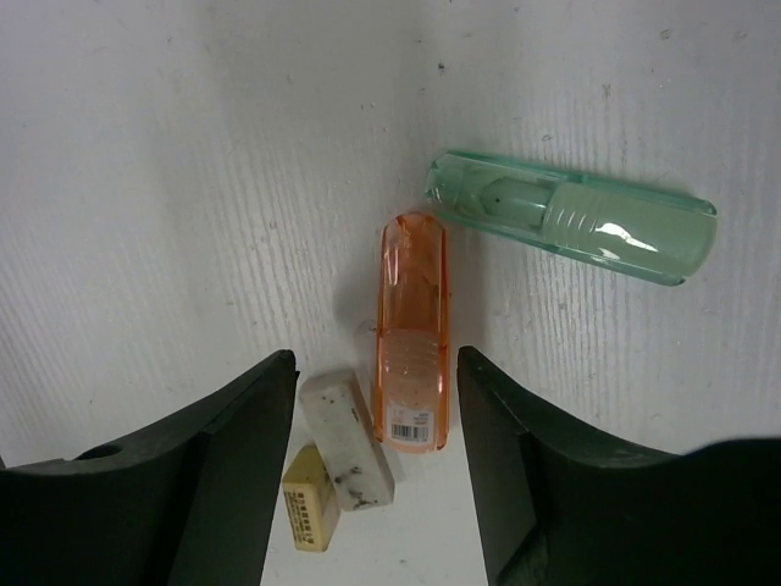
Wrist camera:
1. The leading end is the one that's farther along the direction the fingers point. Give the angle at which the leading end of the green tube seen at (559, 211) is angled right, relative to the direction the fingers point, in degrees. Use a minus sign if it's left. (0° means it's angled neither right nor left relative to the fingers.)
-74
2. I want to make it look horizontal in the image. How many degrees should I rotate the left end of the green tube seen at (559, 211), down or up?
turn it 15° down
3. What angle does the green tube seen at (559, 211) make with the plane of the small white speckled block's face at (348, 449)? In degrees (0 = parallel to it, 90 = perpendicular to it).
4°
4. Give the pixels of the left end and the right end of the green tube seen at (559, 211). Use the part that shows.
(428, 175) and (708, 252)
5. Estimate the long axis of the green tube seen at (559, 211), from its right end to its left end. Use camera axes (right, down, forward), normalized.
(-0.95, -0.28, 0.10)
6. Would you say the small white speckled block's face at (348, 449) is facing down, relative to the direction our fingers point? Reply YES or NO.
NO
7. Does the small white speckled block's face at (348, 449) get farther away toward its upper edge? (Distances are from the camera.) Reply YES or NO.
NO
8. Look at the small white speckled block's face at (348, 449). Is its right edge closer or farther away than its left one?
closer
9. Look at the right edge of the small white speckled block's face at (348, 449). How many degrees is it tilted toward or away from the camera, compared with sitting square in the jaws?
6° toward
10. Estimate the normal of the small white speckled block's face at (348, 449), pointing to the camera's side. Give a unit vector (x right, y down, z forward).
(-0.11, 0.26, -0.96)
